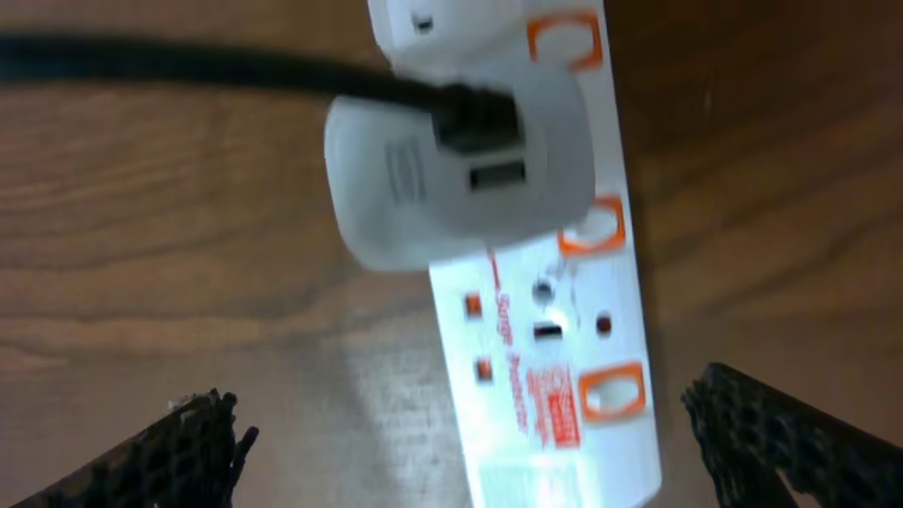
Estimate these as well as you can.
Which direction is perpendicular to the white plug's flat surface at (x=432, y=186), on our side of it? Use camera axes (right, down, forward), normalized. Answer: (-0.20, 0.20, -0.96)
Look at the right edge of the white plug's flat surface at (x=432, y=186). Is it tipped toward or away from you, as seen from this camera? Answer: toward
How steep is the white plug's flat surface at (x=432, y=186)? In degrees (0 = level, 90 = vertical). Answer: 3 degrees
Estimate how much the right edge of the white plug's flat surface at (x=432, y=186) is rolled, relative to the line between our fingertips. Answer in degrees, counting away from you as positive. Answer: -12
